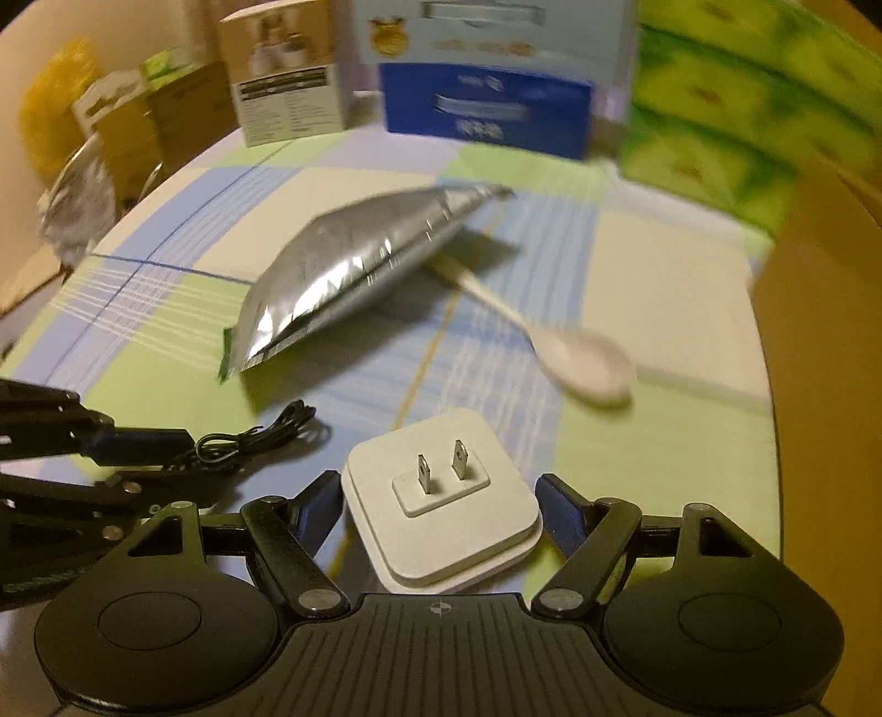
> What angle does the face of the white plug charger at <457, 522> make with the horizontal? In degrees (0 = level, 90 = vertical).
7 degrees
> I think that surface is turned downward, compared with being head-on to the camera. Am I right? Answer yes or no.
no
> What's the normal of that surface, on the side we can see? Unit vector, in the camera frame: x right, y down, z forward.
x=0.03, y=-0.71, z=-0.71
